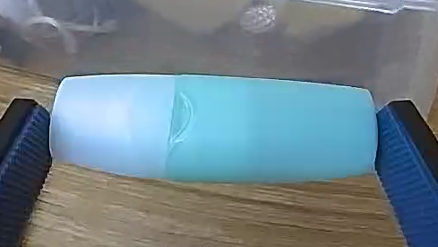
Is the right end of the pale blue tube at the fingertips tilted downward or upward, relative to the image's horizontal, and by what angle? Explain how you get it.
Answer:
Ends: right (376, 134); left (51, 118)
Result: down by 3 degrees
